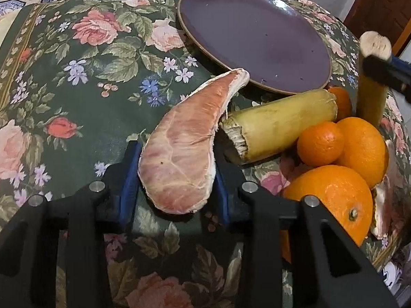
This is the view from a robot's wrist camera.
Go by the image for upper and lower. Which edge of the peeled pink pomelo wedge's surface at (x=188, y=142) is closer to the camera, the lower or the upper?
lower

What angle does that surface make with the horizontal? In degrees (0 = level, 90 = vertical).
26 degrees

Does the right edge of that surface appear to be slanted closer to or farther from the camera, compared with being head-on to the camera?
closer

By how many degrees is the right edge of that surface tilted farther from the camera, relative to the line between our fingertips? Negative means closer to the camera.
-16

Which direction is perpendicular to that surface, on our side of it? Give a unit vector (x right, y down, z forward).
(-0.16, -0.54, -0.83)

